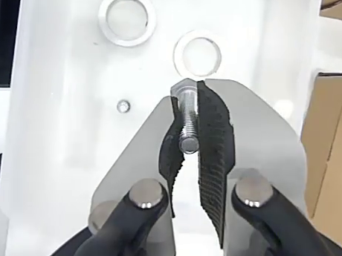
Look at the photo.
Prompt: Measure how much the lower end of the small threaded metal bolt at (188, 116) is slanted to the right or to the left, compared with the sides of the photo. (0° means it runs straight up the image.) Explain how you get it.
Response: Ends: lower (190, 153); upper (186, 78)
Result: To the right by 4°

